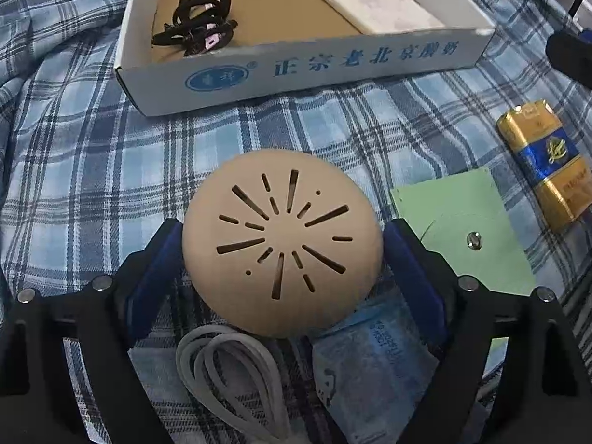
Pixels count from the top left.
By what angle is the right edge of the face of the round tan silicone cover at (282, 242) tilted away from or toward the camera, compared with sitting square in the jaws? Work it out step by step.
Normal (right, down, forward): (0.04, -0.31, -0.95)
Line between the fingertips: (1.00, 0.00, 0.05)
Result: 0°
